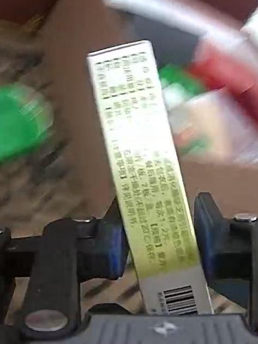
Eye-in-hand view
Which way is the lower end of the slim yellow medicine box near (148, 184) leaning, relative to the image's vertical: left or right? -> Right.
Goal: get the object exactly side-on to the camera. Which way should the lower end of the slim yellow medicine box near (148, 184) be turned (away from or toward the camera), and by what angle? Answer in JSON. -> {"turn": "toward", "degrees": 4}
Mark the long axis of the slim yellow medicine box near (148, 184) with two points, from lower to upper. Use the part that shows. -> (182, 320) and (116, 45)
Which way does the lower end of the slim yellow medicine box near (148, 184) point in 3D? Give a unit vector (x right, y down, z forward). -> [0.23, 0.97, 0.03]
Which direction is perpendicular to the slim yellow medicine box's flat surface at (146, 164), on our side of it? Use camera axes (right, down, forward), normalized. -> [-0.09, 0.04, -0.99]
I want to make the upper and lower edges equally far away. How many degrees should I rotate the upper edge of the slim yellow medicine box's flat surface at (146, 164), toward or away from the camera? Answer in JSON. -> {"turn": "away", "degrees": 2}
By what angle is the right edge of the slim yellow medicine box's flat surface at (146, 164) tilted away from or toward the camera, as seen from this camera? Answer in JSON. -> {"direction": "toward", "degrees": 3}
